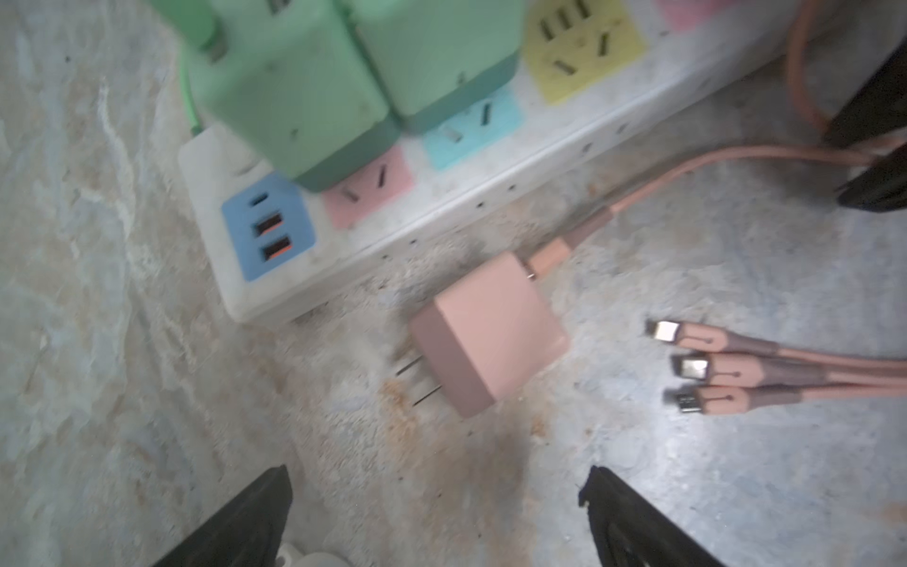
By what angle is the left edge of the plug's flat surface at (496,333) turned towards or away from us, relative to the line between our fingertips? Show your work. Normal (right, down, forward): x=-0.03, y=-0.16, z=-0.99
Line between the fingertips: x=1.00, y=0.00, z=0.06
Result: 5° away.
